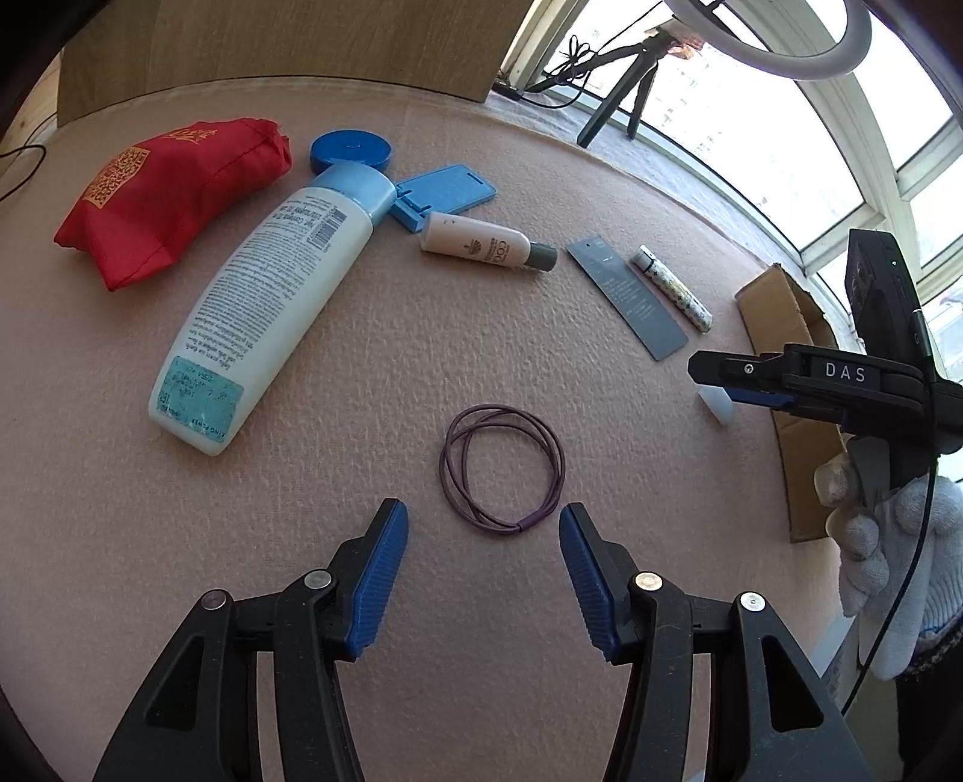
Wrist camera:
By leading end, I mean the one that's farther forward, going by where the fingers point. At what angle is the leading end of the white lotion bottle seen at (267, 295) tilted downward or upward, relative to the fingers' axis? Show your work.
Ends: upper (377, 168); lower (184, 441)
Axis, lower to upper (right, down, forward): x=0.30, y=-0.85, z=0.43
Fingers: x=-0.01, y=-0.21, z=0.98
Result: 51° up
